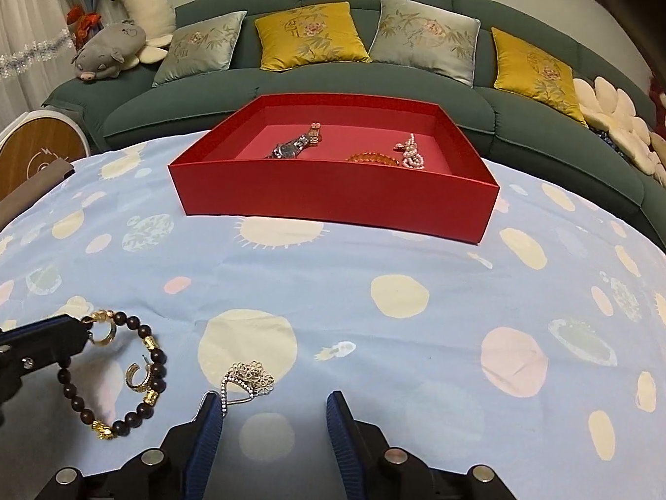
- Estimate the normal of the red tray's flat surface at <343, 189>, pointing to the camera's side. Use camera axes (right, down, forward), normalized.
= x=-0.15, y=0.66, z=-0.74
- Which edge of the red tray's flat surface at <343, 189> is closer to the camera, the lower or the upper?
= the upper edge
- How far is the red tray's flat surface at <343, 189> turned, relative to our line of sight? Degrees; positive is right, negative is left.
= -7
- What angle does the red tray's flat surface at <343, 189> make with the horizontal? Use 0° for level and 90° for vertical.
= 89°
